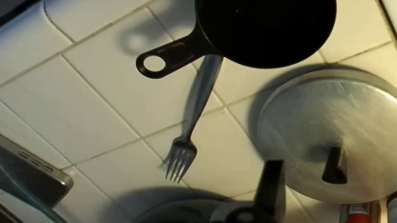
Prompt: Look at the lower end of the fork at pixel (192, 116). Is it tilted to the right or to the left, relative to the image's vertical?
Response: Left.

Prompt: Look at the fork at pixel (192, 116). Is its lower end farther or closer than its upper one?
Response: Farther.

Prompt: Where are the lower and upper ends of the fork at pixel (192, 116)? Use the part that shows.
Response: (171, 181) and (213, 53)

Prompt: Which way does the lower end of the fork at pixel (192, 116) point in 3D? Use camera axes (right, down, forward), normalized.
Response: (-0.23, 0.70, 0.68)

